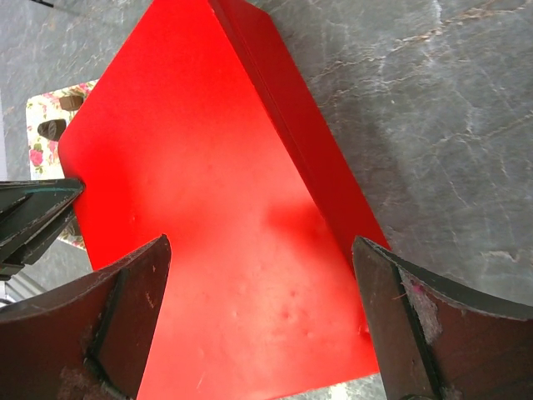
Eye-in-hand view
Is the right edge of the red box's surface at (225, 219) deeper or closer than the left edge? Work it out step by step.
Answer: Normal (right, down, forward): [-0.54, 0.09, -0.83]
Result: closer
